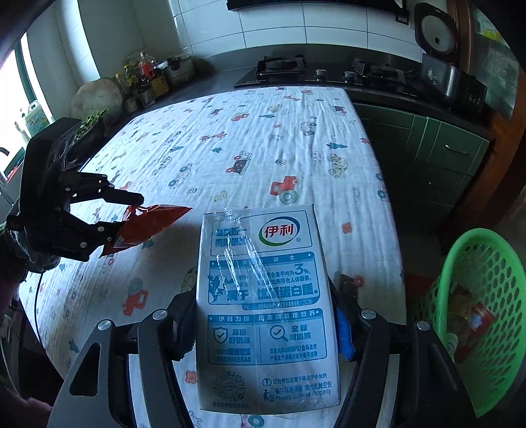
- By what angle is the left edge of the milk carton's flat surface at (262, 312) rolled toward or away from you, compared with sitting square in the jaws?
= 8° away
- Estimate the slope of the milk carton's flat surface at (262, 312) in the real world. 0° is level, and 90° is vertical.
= 2°
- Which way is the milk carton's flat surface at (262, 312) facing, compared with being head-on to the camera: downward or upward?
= Up
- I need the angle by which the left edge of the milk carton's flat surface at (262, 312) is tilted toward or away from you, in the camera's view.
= 7° away
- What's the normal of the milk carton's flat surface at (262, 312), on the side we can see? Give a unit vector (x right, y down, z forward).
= x=-0.12, y=-0.61, z=-0.78
